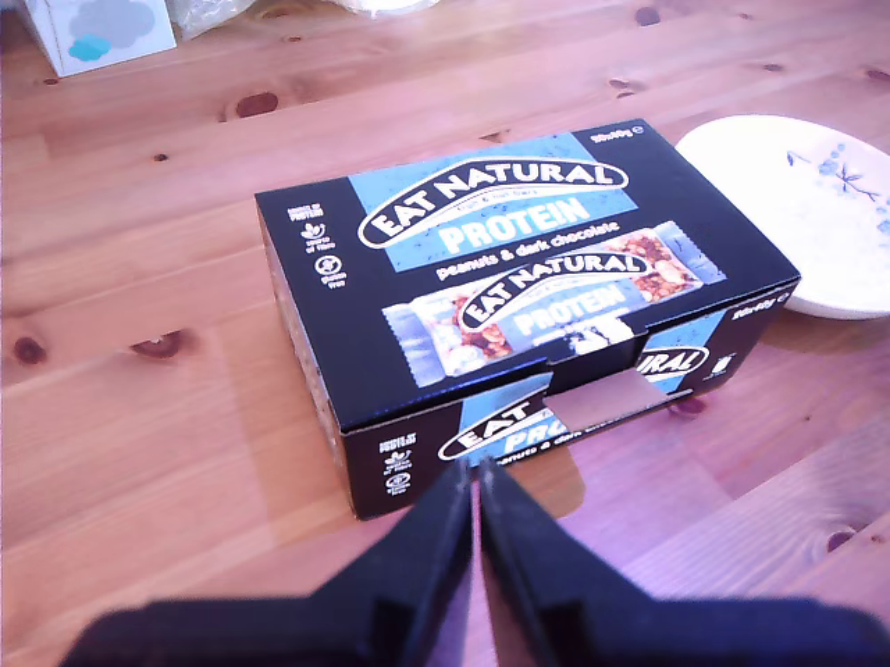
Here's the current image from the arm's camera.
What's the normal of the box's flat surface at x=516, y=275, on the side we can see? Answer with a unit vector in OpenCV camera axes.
x=0.07, y=-0.60, z=-0.79
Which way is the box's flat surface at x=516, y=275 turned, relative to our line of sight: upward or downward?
up
